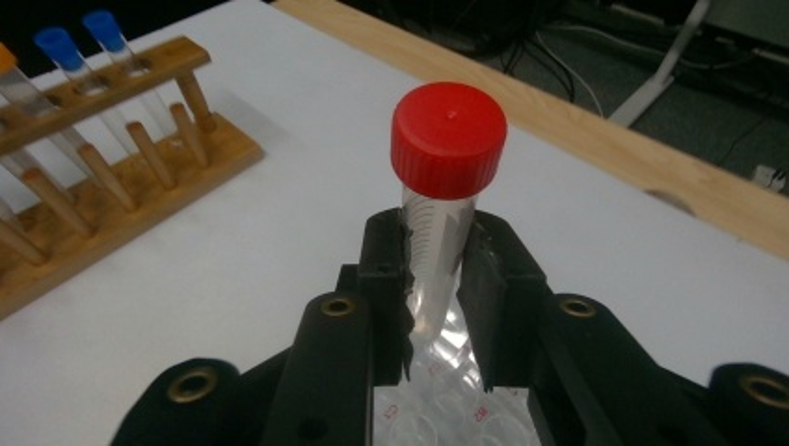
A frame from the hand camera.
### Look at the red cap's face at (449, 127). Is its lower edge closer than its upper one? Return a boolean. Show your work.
Normal (right, down, forward): (0.00, -0.51, -0.86)
Result: true

